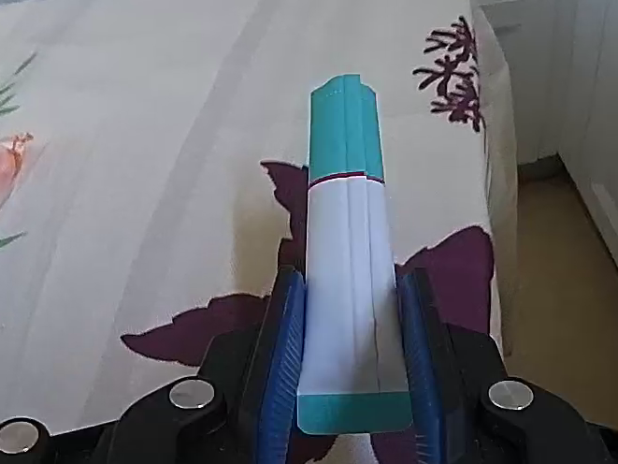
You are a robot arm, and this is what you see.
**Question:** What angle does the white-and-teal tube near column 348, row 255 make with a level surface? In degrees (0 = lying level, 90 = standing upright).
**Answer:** 11°

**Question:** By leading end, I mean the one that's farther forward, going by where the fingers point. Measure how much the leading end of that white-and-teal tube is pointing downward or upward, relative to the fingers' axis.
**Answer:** 39° upward

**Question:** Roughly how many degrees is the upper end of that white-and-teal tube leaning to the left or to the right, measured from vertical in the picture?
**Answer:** 1° to the left

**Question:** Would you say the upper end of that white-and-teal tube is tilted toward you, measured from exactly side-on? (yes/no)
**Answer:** no

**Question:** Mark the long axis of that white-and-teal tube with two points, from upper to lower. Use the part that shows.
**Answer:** column 345, row 75 and column 352, row 433

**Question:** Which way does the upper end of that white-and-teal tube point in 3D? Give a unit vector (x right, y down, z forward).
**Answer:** [0.02, -0.89, 0.46]

